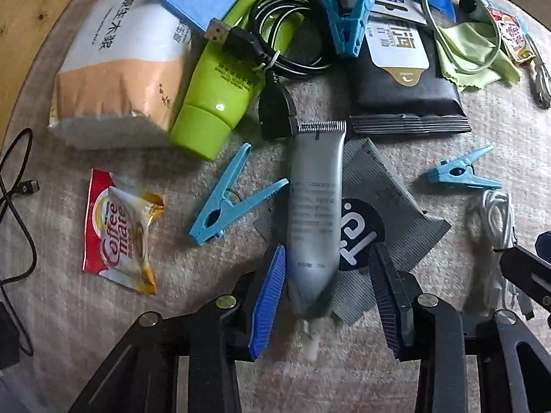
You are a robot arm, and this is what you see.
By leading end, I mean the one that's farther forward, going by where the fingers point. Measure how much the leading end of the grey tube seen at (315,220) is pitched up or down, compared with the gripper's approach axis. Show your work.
Ends: upper (321,120); lower (309,319)
Axis, lower to upper (right, down, forward): x=0.07, y=-1.00, z=0.01
Fingers: x=0.18, y=-0.36, z=0.91
Result: 67 degrees up
